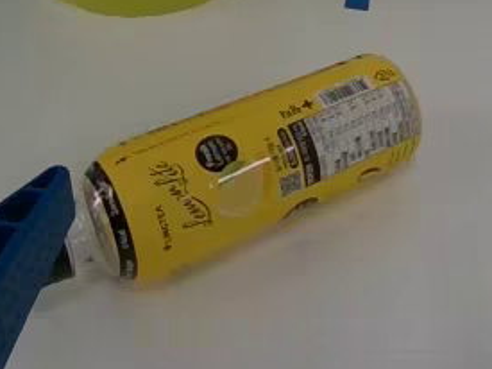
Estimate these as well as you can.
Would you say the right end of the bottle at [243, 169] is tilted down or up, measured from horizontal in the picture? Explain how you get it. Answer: Ends: right [413, 93]; left [56, 252]
Result: up
